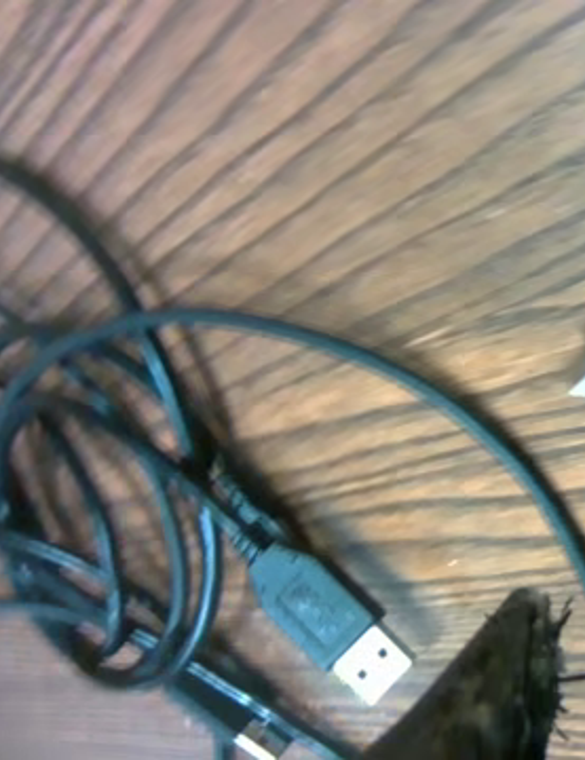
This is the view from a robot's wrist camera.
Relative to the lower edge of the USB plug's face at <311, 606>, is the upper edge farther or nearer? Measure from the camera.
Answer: nearer
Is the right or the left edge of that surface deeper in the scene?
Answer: the left edge
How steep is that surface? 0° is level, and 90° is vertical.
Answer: 10 degrees
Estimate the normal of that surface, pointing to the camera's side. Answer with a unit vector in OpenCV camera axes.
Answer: (-0.63, 0.30, -0.72)
